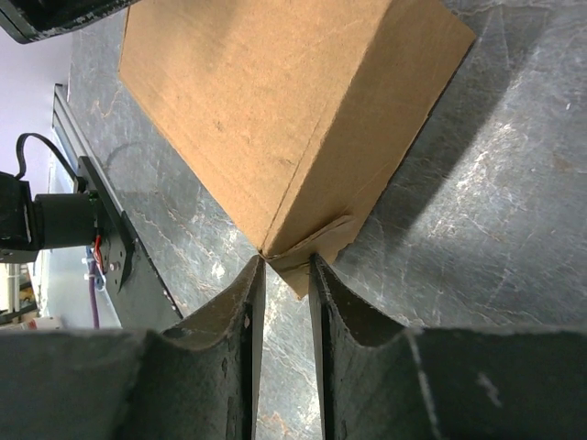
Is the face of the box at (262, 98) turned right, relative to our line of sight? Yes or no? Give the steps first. Normal (right, down, forward): [-0.70, 0.05, -0.71]
Result: No.
